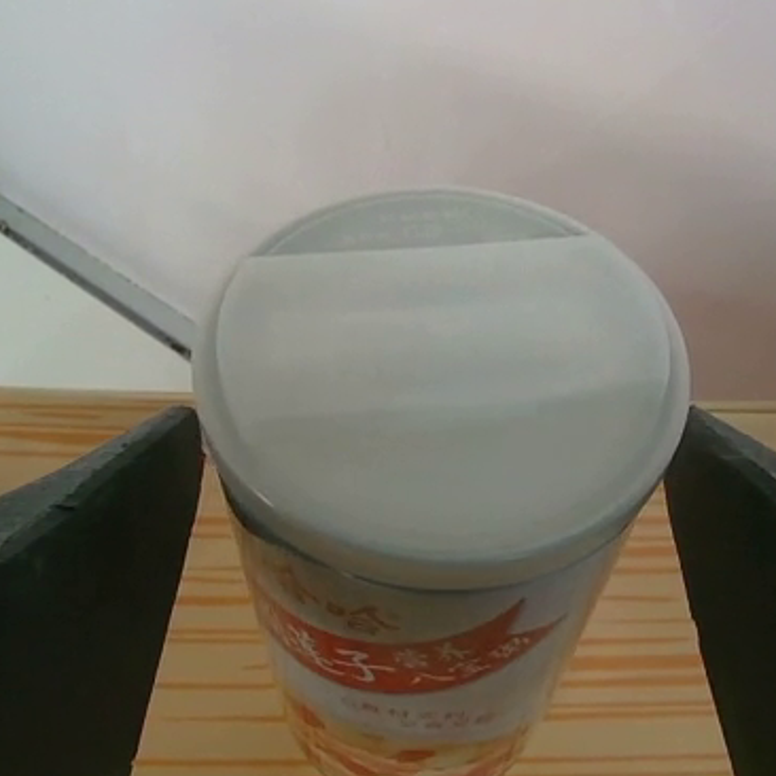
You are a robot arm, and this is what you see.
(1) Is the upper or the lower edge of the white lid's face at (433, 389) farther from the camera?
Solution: Upper.
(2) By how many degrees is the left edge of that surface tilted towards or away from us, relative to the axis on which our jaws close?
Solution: 2 degrees towards.
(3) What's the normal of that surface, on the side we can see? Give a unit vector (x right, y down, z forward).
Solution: x=-0.01, y=-0.59, z=-0.81
